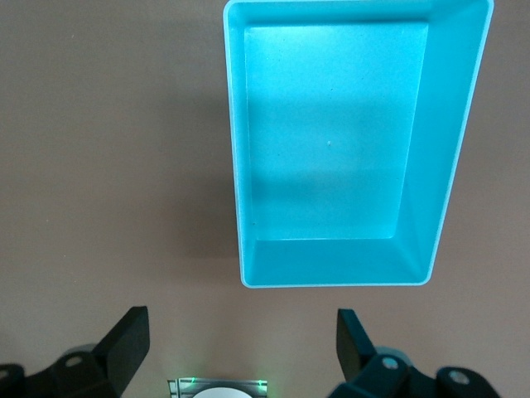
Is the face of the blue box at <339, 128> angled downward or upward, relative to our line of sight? Down.
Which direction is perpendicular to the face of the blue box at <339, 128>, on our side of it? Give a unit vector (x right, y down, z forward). [-0.02, 0.40, -0.92]
